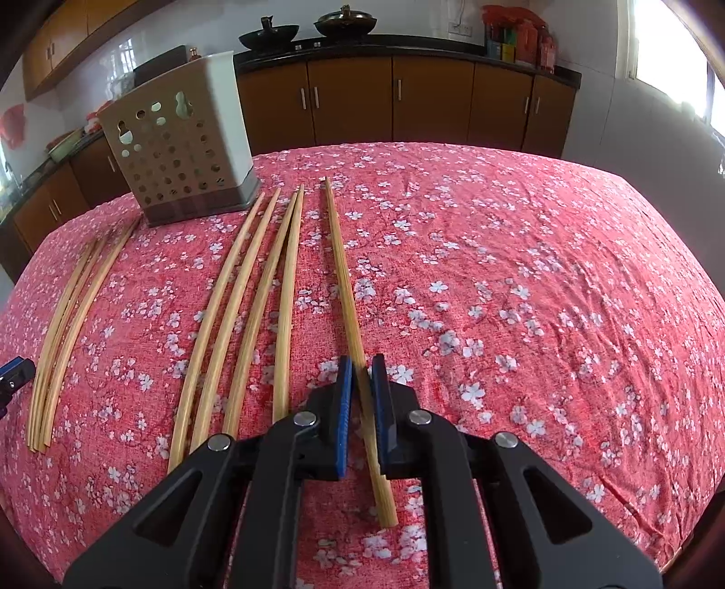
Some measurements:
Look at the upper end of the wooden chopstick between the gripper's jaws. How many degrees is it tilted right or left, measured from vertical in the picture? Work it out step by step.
Ends: upper (327, 177); lower (389, 527)
Result: 10° left
